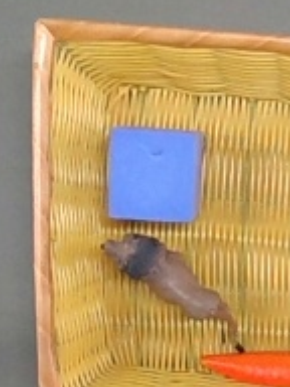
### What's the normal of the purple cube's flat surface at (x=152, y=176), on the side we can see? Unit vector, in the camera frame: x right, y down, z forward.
[-0.20, 0.01, -0.98]

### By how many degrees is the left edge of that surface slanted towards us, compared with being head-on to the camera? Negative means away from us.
-11

